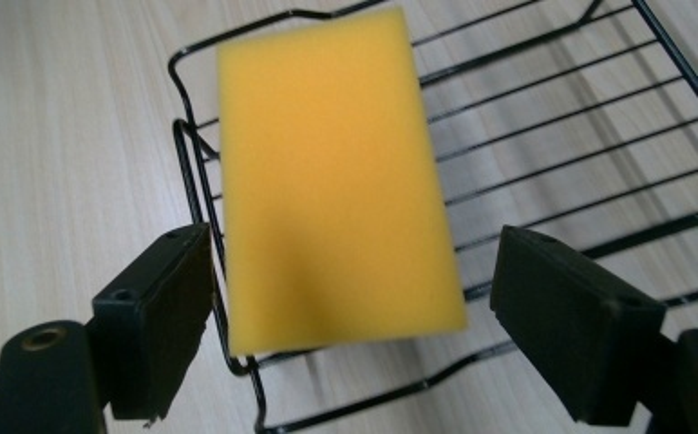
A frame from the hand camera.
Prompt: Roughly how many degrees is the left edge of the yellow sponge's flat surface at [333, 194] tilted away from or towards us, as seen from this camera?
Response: away by 7 degrees

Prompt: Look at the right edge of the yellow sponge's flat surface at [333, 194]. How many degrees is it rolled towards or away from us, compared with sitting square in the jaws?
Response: towards by 10 degrees

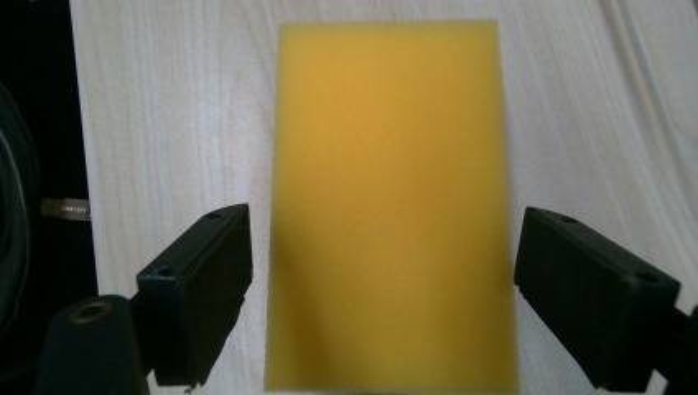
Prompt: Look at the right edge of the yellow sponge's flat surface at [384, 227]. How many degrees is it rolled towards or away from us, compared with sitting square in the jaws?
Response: towards by 3 degrees

